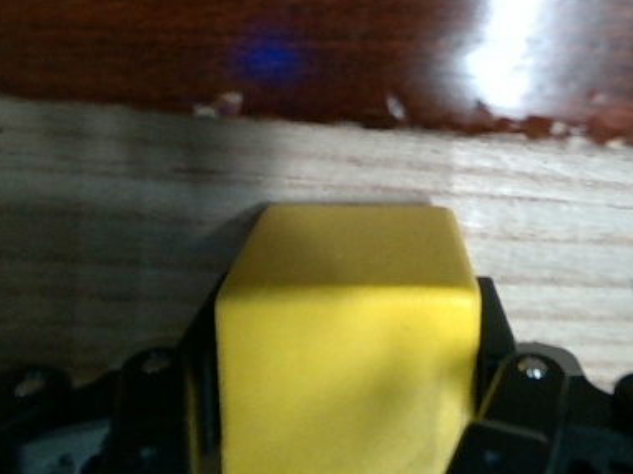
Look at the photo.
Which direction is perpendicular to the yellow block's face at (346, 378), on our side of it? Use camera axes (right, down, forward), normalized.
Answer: x=-0.05, y=0.32, z=-0.95
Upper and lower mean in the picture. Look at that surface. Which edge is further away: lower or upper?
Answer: the lower edge
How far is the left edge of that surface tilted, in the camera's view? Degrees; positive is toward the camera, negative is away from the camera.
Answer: 0
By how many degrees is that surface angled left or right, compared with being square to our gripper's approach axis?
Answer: 4° right
